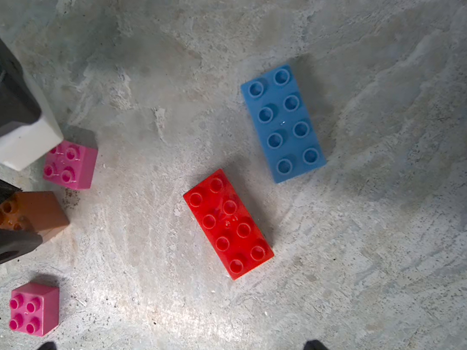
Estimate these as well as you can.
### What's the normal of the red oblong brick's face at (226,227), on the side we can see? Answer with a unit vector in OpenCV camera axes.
(-0.04, -0.03, -1.00)

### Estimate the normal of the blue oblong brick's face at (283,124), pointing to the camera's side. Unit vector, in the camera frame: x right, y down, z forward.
(-0.05, 0.01, -1.00)

